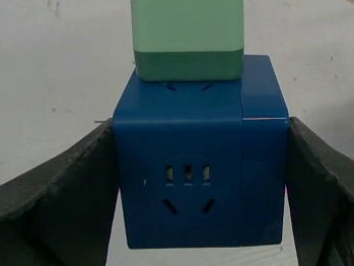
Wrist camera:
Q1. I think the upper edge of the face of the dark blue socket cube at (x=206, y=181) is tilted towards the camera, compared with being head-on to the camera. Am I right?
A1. Yes.

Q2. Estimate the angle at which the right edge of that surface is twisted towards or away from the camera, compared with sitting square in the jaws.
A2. Away by 1 deg.

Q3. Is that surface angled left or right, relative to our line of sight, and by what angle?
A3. Left by 1 deg.

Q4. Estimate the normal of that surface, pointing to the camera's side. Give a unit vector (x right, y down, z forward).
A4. x=-0.09, y=0.47, z=-0.88

